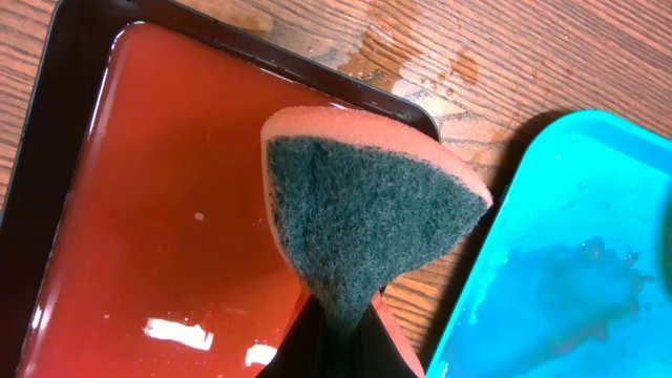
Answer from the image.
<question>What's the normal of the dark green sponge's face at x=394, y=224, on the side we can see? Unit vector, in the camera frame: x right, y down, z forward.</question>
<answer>x=0.18, y=0.05, z=-0.98</answer>
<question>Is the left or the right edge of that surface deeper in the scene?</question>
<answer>Right</answer>
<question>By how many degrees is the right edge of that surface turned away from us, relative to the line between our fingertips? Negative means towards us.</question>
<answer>11</answer>
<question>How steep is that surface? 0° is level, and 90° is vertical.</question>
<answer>6 degrees</answer>
